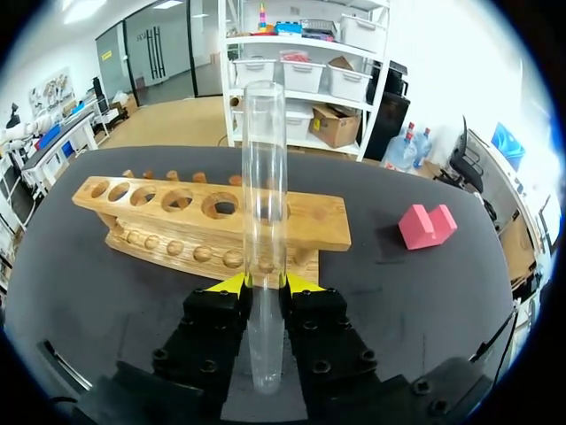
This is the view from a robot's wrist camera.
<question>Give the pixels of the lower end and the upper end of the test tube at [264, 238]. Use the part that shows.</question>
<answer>[266, 392] and [266, 80]</answer>
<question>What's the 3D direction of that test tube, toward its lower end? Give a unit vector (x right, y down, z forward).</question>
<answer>x=0.00, y=1.00, z=-0.03</answer>
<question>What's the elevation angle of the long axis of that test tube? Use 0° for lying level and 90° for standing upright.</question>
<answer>36°.</answer>
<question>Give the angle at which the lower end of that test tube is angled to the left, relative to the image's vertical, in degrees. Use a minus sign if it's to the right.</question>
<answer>0</answer>
